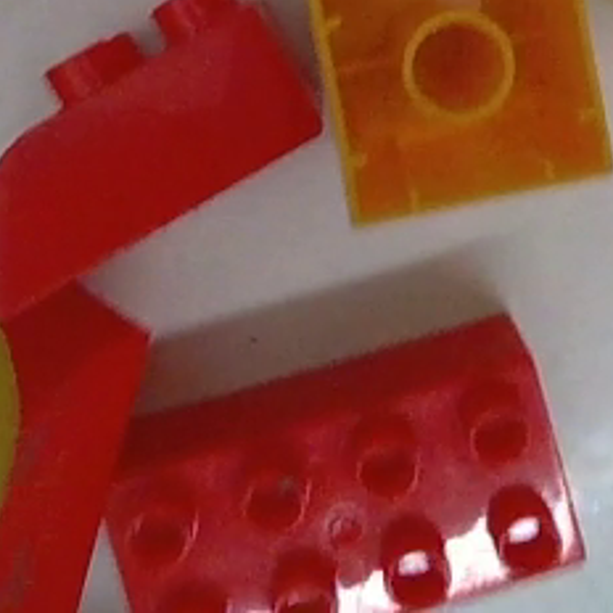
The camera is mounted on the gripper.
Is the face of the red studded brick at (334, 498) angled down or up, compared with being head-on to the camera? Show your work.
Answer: Normal (right, down, forward): (0.02, 0.30, -0.95)
Result: Down
